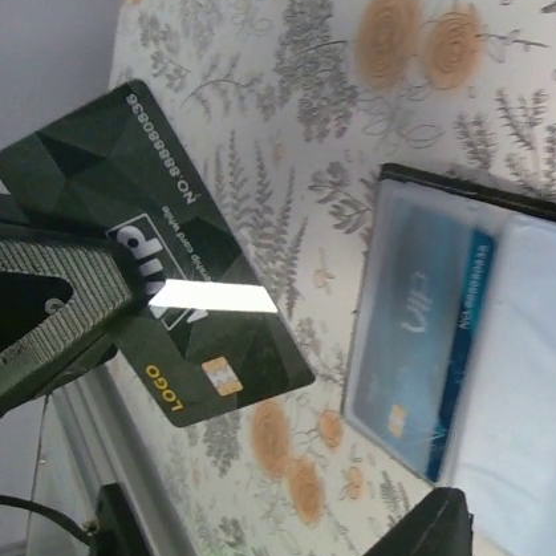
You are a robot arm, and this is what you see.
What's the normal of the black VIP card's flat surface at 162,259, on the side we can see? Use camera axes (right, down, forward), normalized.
(-0.47, 0.29, -0.83)

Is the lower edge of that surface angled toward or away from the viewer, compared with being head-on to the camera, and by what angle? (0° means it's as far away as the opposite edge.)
away by 20°

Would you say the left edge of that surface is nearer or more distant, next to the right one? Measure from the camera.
more distant

